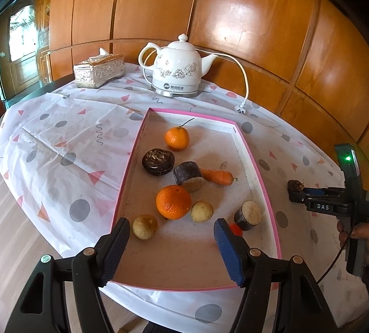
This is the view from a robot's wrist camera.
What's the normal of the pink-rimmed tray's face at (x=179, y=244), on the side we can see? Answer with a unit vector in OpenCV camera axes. x=0.20, y=-0.67, z=-0.72
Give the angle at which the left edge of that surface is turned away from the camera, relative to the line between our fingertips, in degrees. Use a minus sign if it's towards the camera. -7
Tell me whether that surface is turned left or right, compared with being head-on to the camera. Right
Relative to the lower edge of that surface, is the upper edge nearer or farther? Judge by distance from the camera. Farther
